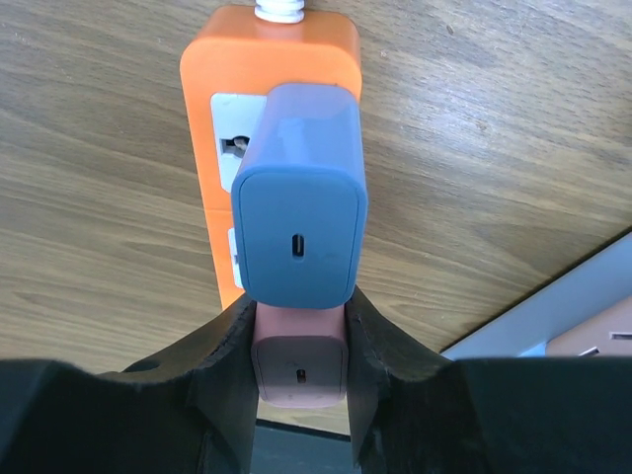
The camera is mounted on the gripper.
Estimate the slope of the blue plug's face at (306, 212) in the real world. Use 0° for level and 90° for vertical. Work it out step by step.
Normal (right, down, forward): x=-0.03, y=0.63, z=-0.78
Up: x=-0.05, y=0.68, z=-0.73
Result: 4 degrees.
